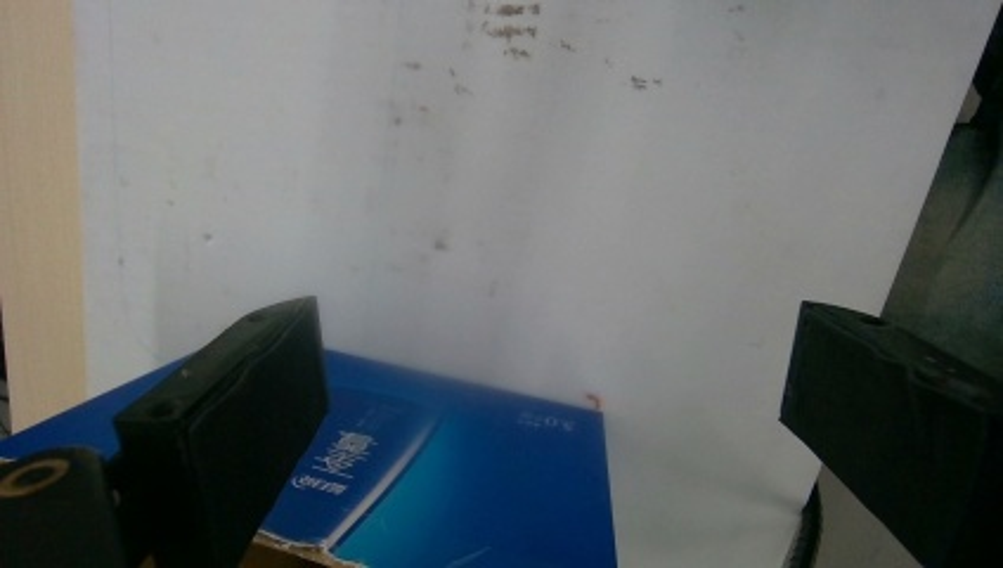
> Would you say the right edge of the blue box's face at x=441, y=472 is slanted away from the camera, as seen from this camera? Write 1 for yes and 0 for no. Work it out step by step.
Normal (right, down, forward): (0.18, -0.95, -0.25)
Result: 1
